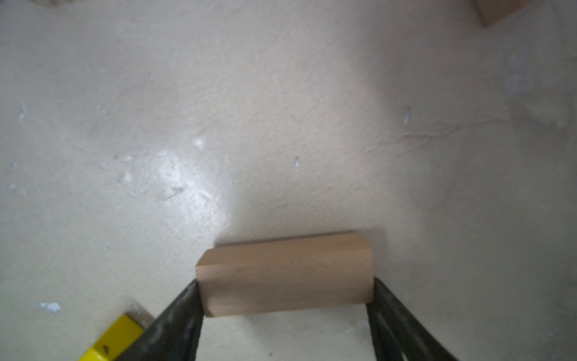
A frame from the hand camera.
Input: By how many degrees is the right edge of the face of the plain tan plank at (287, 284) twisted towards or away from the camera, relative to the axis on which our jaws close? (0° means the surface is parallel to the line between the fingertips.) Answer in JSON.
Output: {"direction": "towards", "degrees": 2}
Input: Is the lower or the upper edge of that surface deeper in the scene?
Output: the lower edge
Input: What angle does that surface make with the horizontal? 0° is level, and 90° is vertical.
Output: 3°
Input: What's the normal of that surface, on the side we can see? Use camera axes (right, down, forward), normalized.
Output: [-0.01, 0.16, -0.99]
